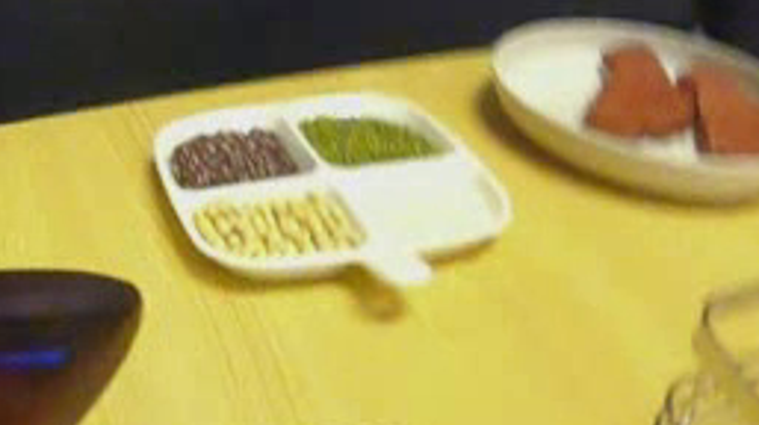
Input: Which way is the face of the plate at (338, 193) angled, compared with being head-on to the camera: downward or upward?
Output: Up
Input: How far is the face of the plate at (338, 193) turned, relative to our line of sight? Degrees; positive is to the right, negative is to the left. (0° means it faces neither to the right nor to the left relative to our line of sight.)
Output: 6
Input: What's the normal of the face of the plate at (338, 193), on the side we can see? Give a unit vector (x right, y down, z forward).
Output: x=0.09, y=-0.82, z=-0.57
